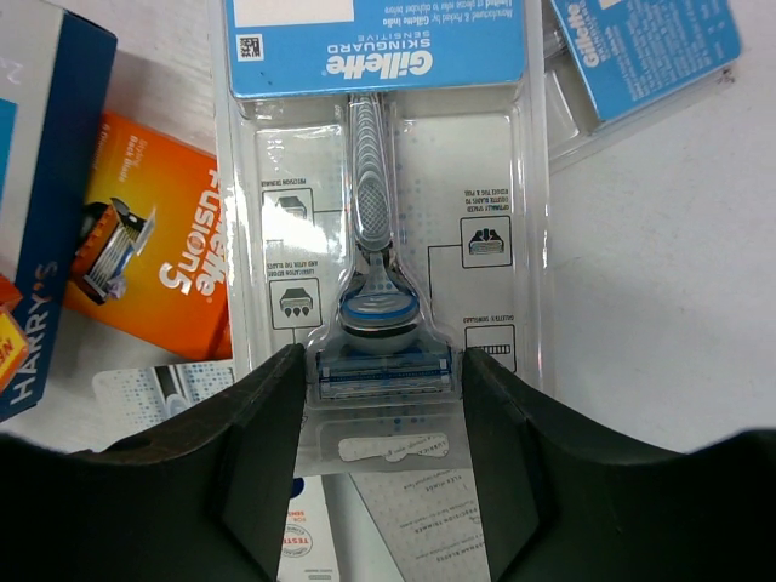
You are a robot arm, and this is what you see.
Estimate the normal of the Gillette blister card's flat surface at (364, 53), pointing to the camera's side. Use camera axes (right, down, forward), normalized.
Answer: [0.01, 0.10, -1.00]
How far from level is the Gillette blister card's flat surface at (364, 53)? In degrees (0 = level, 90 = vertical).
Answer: 5 deg
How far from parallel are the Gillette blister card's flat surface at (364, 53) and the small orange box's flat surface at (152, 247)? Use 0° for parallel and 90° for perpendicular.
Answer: 5 deg
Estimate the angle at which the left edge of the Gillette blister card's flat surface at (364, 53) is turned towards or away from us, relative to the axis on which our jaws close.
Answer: 0 deg
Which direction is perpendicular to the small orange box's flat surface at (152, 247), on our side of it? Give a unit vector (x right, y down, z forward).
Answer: [-0.02, 0.18, -0.98]
